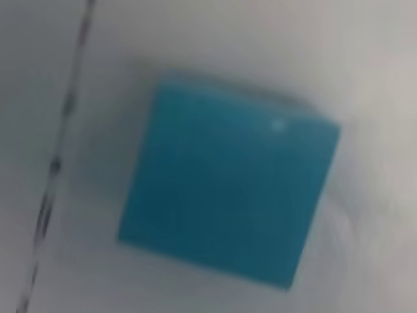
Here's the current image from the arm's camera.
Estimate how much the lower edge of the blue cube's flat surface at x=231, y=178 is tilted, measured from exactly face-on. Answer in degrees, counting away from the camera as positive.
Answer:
17
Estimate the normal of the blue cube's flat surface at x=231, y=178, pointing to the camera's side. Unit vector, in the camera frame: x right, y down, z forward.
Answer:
[0.01, 0.27, -0.96]
